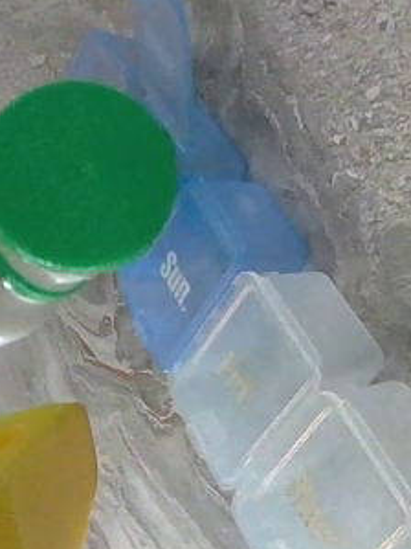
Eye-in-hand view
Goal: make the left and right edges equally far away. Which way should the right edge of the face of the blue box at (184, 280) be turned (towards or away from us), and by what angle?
turn it 55° away from us
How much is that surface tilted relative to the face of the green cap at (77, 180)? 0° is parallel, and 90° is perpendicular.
62°
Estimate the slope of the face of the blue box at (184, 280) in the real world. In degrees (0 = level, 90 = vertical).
6°
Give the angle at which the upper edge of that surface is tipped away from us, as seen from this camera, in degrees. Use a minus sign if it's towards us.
-4
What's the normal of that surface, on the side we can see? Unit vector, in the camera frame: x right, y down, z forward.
[-0.80, 0.04, -0.60]
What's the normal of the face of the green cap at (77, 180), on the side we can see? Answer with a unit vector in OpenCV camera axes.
[0.15, -0.01, -0.99]
